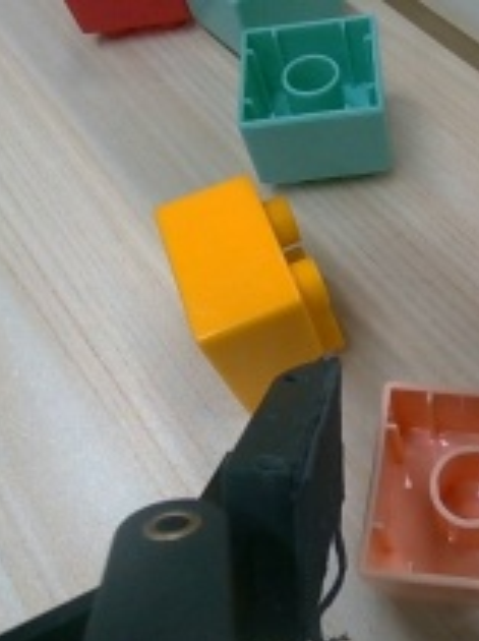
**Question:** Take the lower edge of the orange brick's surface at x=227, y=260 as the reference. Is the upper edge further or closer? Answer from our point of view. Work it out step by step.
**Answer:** Normal (right, down, forward): [-0.26, -0.49, -0.83]
Result: further

